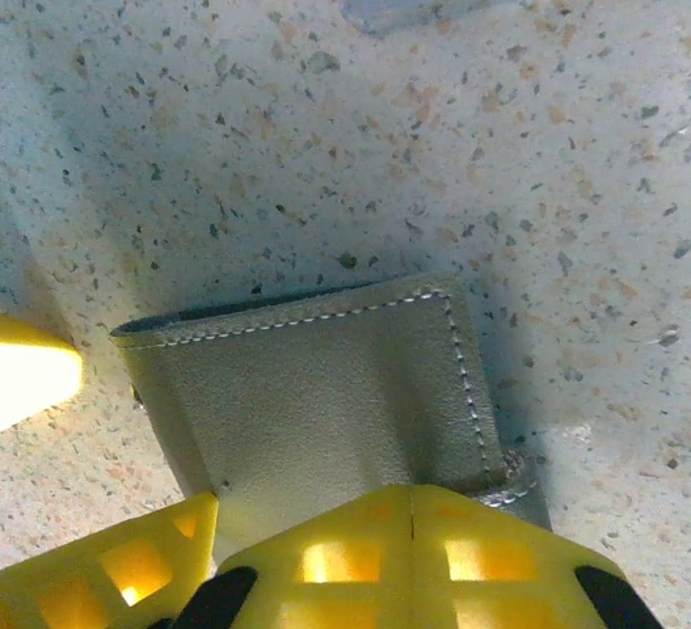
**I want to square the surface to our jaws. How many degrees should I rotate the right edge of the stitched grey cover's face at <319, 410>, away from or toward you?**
turn it away from me by 13 degrees

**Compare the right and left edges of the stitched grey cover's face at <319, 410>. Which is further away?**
left

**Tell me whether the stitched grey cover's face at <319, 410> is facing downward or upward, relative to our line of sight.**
down

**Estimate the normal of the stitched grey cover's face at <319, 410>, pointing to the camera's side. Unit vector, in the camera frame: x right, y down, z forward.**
(-0.33, 0.32, -0.89)

